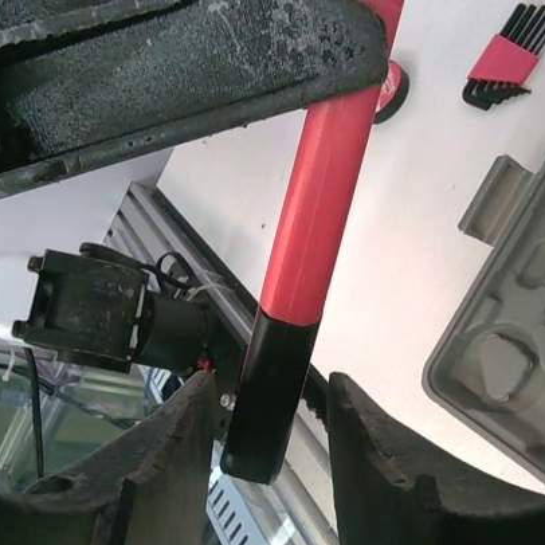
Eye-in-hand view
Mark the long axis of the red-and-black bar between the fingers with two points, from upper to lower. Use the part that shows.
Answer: 347,78 and 246,479
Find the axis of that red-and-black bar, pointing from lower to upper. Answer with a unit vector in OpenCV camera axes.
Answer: (0.22, -0.93, -0.29)
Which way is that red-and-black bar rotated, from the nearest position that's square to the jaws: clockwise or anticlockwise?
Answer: clockwise
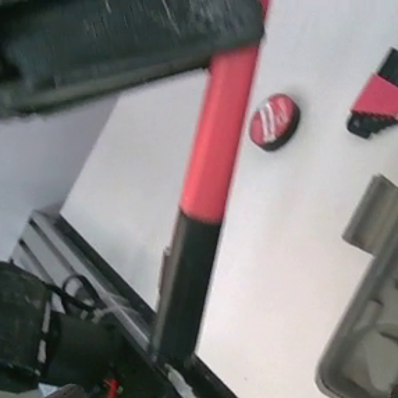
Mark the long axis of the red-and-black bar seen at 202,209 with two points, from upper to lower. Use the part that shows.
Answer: 238,39 and 169,362
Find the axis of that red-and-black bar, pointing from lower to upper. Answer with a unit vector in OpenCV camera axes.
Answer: (0.22, -0.97, -0.06)
